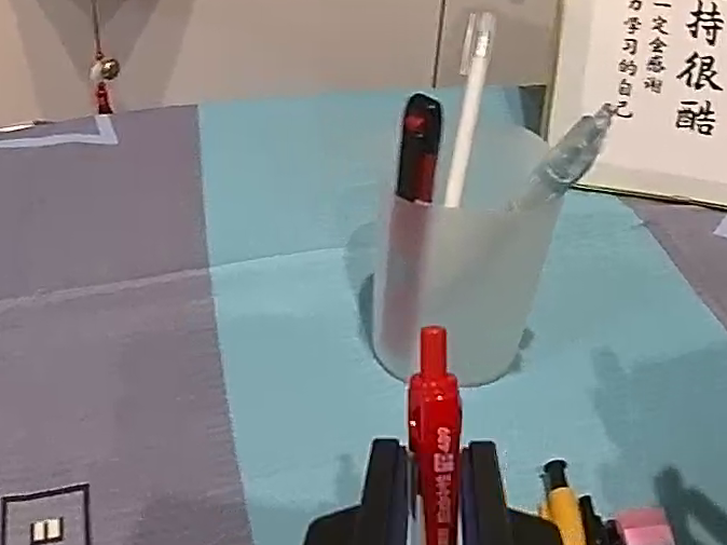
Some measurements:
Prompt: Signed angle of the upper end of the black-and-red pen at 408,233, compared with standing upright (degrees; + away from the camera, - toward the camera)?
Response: -2

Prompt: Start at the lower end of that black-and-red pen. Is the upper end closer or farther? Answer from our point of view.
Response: Closer.

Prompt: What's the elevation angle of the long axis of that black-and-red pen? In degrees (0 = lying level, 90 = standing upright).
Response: 88°.

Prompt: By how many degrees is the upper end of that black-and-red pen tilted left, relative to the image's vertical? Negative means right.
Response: -7

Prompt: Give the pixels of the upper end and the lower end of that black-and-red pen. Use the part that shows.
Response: 426,94 and 392,372

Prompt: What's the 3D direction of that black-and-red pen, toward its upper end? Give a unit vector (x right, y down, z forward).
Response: [0.04, -0.73, -0.69]

